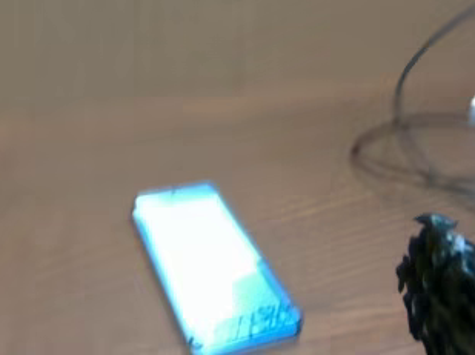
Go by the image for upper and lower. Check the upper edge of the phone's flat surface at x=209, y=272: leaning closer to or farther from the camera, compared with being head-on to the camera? Farther from the camera
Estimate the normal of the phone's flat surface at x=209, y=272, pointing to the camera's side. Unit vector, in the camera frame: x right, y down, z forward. [0.06, -0.84, -0.54]
